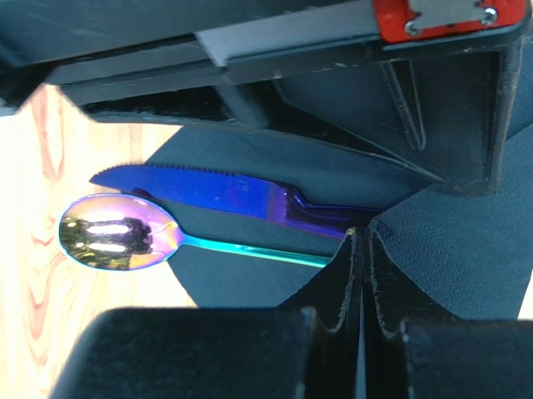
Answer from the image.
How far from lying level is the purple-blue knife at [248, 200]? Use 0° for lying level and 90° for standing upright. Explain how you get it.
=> Ends: left [93, 165]; right [377, 229]
Axis, right to left (right, down, forward): (-0.87, -0.20, 0.45)
Up: (-0.48, 0.15, -0.87)
Result: 0 degrees.
